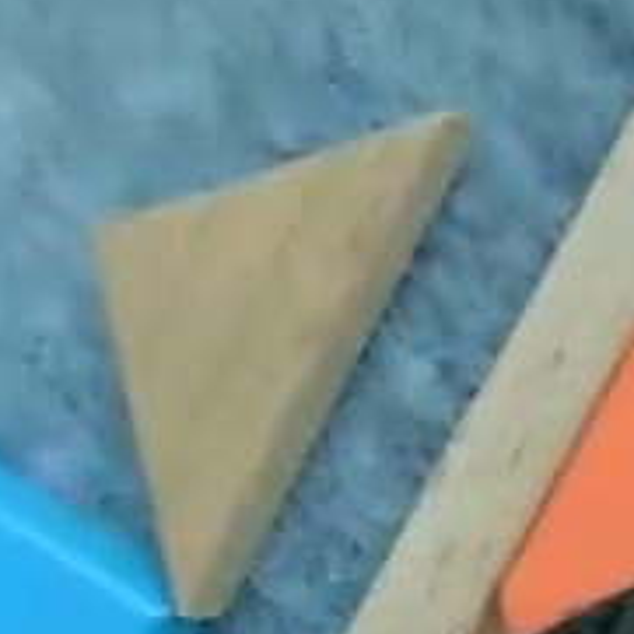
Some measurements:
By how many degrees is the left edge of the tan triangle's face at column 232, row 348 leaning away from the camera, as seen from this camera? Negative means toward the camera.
30
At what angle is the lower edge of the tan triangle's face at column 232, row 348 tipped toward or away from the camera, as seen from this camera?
toward by 2 deg
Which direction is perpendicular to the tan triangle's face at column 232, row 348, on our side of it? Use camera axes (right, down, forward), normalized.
(-0.46, -0.04, -0.89)
